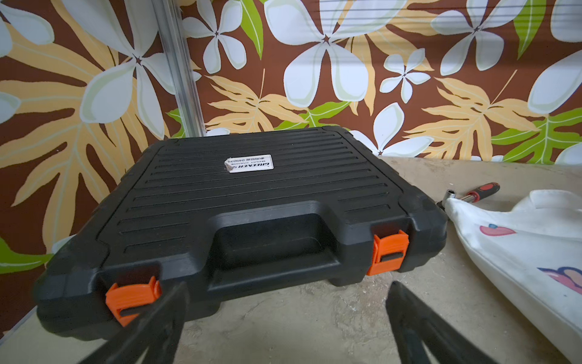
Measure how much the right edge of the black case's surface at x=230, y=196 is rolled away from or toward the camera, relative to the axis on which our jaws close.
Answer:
0 degrees
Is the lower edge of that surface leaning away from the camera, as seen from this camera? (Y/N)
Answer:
N
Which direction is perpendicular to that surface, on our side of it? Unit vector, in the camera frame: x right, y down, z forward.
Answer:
[0.00, -0.84, -0.55]
